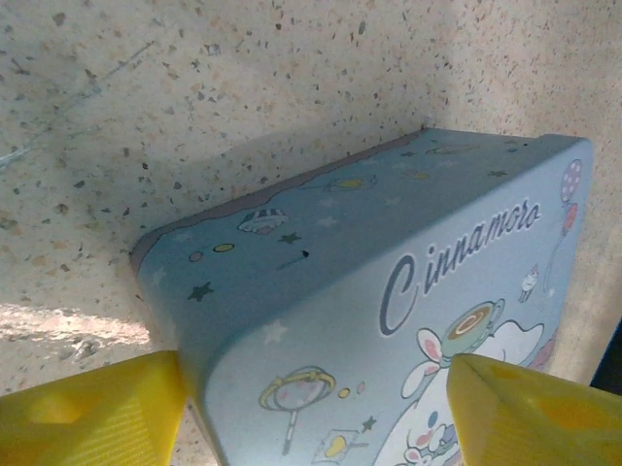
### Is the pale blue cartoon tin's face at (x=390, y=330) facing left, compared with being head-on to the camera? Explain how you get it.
Normal (right, down, forward): x=0.58, y=0.31, z=-0.76
Result: no

